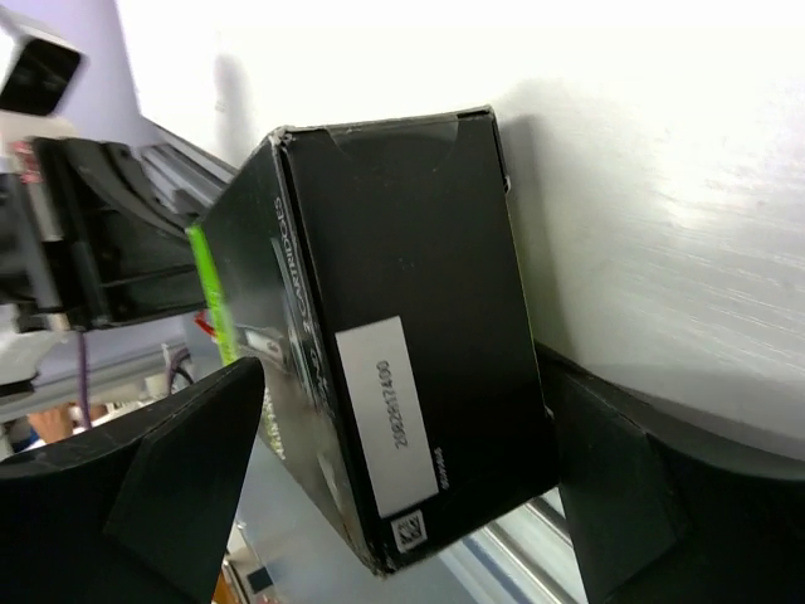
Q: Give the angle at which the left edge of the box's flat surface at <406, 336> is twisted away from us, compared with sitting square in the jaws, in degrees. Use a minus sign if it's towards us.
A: -21
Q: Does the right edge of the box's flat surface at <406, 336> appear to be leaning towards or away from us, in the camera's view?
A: Away.
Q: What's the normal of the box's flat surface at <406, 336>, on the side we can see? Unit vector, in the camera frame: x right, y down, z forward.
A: (0.36, 0.03, -0.93)
